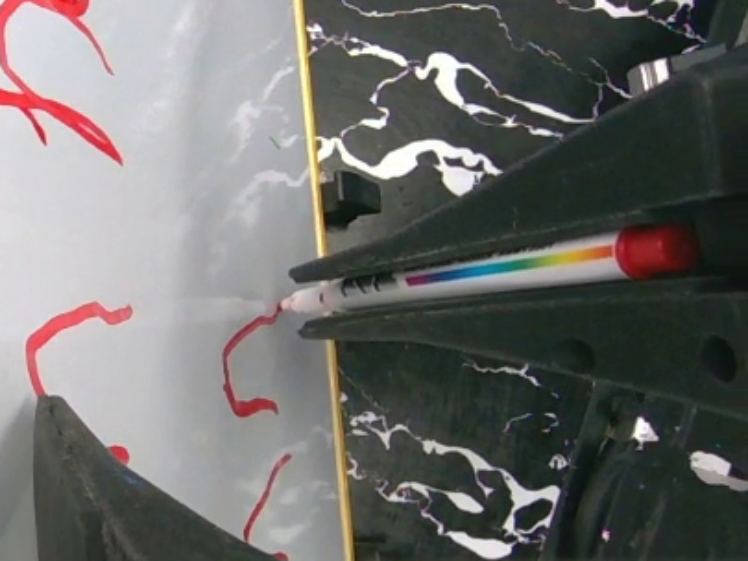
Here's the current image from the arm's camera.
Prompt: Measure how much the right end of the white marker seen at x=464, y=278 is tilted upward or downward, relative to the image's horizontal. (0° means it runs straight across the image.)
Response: 8 degrees upward

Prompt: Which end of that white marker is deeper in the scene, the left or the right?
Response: The left end

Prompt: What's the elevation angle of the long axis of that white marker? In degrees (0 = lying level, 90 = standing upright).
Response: 75 degrees

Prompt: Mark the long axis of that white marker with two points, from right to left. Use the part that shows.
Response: x=697, y=247 and x=281, y=303

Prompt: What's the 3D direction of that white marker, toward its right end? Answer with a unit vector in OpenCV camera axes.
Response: [0.63, -0.10, -0.77]

